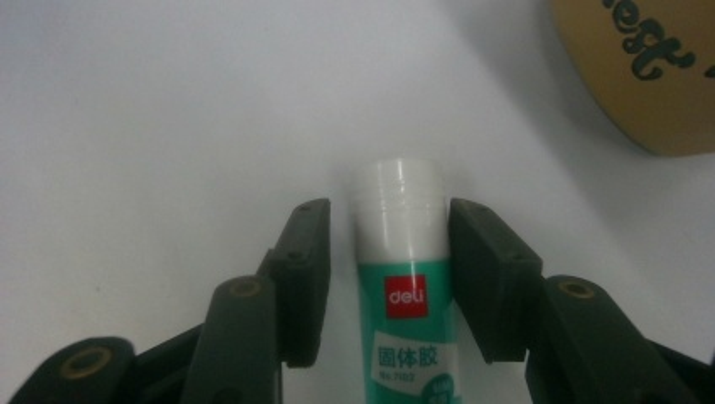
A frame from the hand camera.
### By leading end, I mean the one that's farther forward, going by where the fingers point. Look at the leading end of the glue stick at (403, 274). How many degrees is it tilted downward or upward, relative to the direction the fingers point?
64 deg upward

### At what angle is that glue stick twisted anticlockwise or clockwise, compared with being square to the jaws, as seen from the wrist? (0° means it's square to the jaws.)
3 deg anticlockwise

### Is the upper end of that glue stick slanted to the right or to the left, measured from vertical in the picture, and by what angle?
4 deg to the left

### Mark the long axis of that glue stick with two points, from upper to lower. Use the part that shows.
(396, 159) and (411, 403)

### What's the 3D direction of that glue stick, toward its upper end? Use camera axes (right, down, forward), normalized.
[-0.05, -0.99, 0.14]

